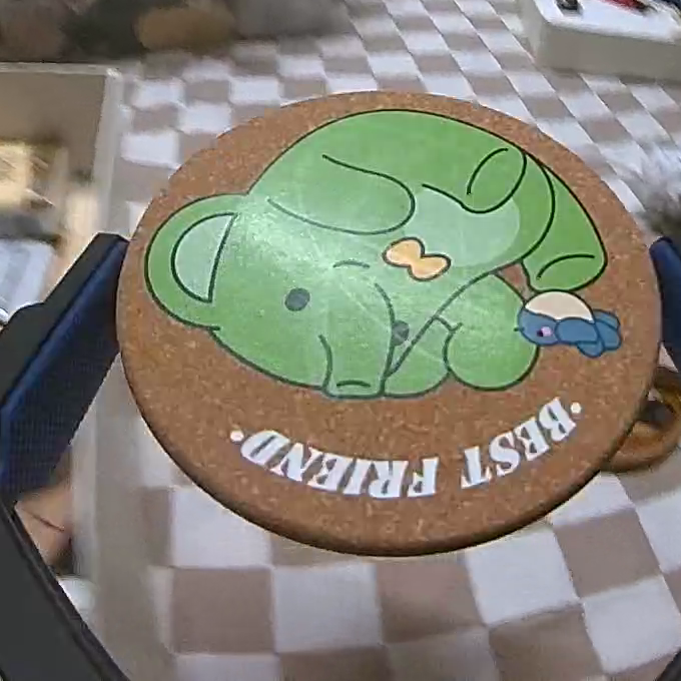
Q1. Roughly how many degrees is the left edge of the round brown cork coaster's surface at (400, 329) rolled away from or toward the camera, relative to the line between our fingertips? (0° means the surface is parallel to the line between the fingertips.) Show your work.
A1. Normal (right, down, forward): x=-0.02, y=-0.43, z=-0.90
Line between the fingertips: x=1.00, y=0.02, z=-0.06
Result: toward by 1 degree

